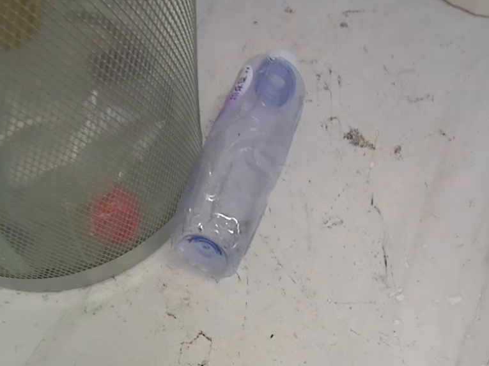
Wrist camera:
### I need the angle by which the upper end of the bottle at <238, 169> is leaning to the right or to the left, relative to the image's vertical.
23° right

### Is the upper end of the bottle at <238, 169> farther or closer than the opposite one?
farther

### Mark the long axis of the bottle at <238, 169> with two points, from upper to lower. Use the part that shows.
<289, 52> and <195, 268>

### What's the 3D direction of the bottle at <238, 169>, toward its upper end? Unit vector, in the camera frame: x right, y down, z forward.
x=0.32, y=-0.67, z=0.67

